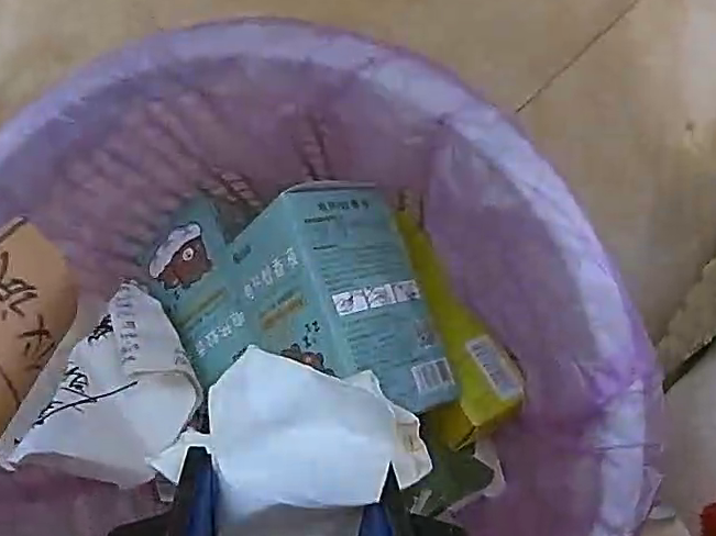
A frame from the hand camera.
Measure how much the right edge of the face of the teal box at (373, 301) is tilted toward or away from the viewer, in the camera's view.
Away from the viewer by 39°
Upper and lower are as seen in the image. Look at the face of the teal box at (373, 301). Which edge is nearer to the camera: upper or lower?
The lower edge
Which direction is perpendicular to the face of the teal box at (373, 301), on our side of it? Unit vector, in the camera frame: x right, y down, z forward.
(0.58, -0.35, -0.74)
